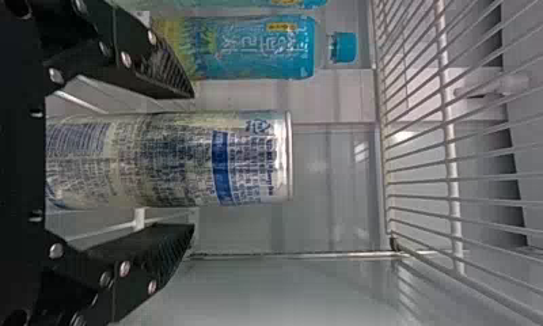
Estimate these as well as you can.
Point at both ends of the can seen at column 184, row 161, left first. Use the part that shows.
column 46, row 165 and column 292, row 158
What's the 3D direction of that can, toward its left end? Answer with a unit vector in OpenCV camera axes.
[-1.00, 0.03, 0.03]
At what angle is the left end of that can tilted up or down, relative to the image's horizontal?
down by 2 degrees
